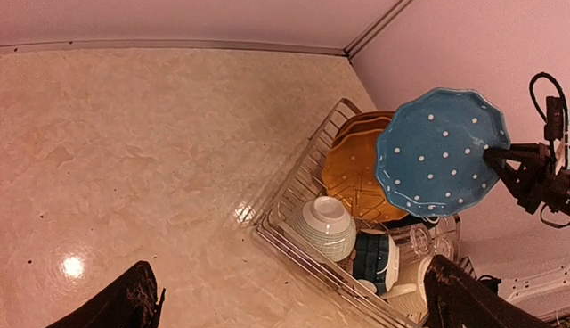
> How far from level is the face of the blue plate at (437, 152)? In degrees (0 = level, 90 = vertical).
73°
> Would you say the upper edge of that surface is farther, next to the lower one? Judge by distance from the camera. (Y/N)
N
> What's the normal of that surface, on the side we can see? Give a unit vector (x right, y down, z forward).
[-0.34, 0.37, -0.86]
